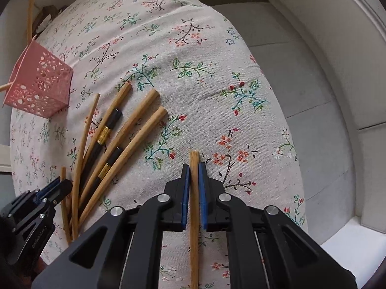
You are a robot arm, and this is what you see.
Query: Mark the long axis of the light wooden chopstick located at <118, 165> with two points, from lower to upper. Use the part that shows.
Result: <78, 224> and <164, 108>
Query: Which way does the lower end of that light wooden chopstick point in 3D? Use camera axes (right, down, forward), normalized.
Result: (-0.65, 0.76, 0.01)
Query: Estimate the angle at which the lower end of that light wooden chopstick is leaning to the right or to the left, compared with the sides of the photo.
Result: left by 36°
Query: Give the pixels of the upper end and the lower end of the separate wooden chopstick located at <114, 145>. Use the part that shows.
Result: <156, 91> and <79, 202>
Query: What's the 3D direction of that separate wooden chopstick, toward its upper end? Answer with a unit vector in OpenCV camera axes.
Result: (0.64, -0.77, 0.00)
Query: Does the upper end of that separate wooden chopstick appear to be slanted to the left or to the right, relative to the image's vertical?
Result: right
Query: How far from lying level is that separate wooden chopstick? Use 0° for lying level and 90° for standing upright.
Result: 1°
